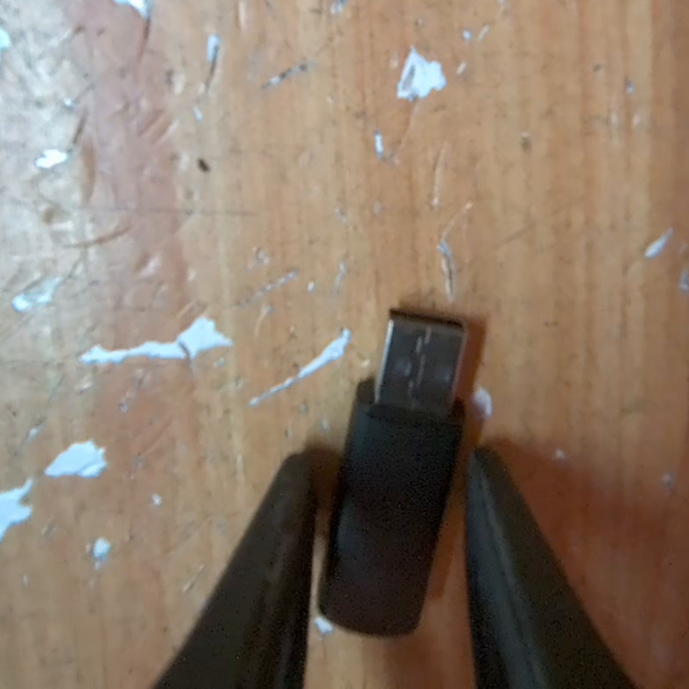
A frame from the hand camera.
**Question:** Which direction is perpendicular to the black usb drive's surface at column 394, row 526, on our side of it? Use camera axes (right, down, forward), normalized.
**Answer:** (-0.06, 0.47, -0.88)

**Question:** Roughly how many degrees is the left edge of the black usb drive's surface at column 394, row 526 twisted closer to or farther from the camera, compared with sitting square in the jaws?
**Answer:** closer by 1 degree

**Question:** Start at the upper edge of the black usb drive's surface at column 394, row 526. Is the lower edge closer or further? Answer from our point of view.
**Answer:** further

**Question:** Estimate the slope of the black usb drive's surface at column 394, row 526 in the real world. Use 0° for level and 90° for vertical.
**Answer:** 1 degree

